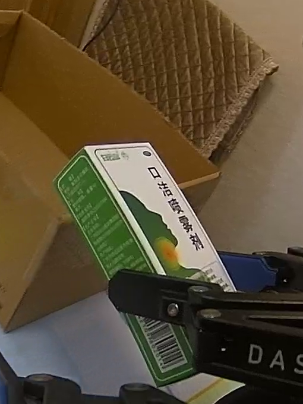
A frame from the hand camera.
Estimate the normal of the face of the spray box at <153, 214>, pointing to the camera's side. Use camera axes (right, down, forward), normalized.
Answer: (0.59, -0.51, -0.62)
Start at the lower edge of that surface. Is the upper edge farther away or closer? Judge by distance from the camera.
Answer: Farther away
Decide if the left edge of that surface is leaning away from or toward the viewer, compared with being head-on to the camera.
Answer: Toward
